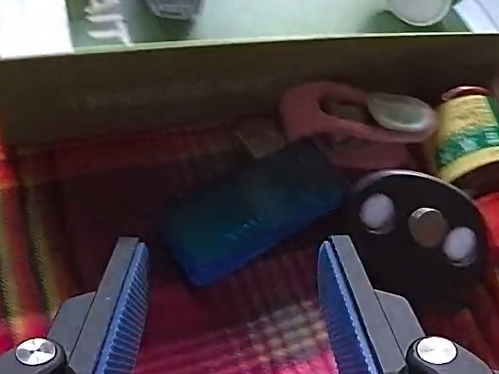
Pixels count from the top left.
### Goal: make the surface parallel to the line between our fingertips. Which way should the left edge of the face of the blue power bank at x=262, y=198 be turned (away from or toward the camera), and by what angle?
turn it away from the camera by 11 degrees

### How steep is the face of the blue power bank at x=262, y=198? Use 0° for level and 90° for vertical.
3 degrees

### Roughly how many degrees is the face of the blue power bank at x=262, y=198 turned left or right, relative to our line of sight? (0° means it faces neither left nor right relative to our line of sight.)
right by 17 degrees

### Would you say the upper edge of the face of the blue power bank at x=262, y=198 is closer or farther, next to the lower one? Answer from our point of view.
farther

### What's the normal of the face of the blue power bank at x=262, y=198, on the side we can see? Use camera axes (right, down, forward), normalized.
(0.24, -0.47, -0.85)

